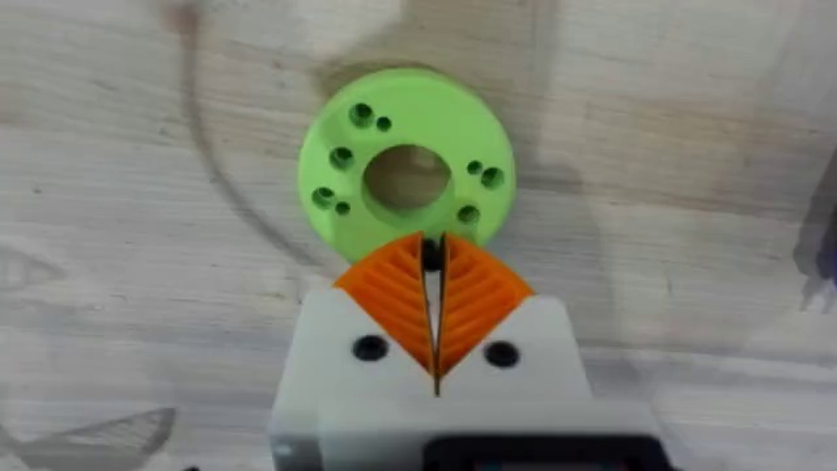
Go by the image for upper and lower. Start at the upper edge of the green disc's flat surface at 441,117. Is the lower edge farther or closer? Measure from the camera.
Farther.
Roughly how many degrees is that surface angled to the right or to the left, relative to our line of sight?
4 deg right.
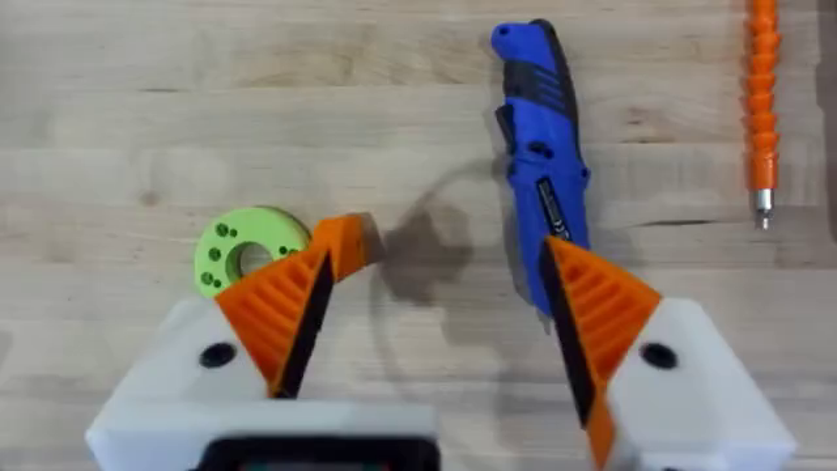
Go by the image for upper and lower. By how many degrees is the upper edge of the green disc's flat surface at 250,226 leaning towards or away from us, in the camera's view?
3 deg towards.
